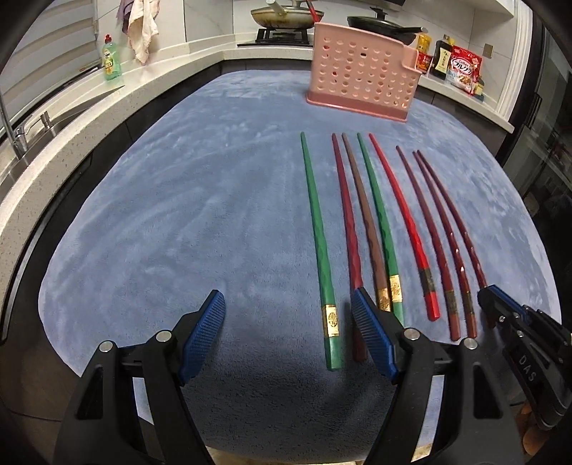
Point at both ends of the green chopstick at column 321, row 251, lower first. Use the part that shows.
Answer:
column 334, row 370 and column 301, row 132
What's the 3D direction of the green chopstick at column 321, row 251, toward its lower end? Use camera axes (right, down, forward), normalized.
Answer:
(0.03, 0.81, -0.59)
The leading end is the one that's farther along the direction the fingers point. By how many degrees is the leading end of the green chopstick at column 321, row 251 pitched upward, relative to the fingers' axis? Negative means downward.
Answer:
38
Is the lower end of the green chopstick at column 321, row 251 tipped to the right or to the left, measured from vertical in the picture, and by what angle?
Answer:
8° right
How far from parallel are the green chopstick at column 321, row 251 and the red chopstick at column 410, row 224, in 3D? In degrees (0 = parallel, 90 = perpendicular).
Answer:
5°
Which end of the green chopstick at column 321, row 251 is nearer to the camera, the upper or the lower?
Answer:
Lower
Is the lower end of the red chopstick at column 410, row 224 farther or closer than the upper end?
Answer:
Closer
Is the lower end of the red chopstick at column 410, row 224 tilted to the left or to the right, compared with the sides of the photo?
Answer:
Right
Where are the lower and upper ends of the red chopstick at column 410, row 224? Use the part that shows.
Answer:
column 434, row 320 and column 370, row 133
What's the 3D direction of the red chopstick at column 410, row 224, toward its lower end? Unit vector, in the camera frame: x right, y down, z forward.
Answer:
(-0.05, 0.80, -0.59)
